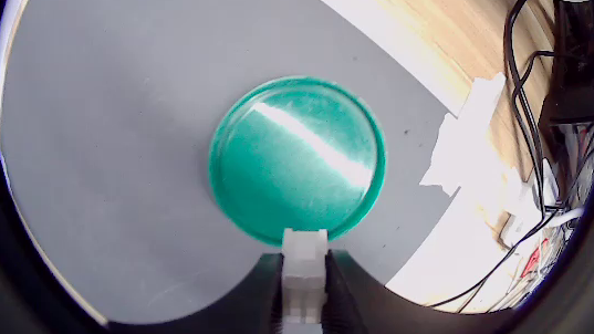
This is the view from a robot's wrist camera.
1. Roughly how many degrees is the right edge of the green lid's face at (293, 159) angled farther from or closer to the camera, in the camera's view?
farther by 6 degrees
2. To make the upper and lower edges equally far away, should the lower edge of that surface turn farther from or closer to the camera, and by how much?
turn it closer to the camera by 8 degrees
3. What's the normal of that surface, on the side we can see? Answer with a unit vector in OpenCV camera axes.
x=0.12, y=0.16, z=-0.98
